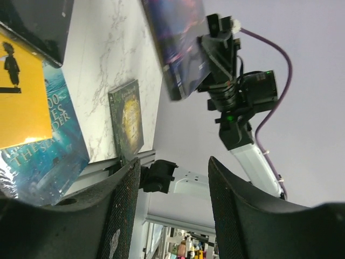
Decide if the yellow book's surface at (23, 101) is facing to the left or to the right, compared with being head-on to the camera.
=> Right.
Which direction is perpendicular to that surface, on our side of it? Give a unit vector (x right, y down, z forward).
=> [0.96, -0.03, -0.28]
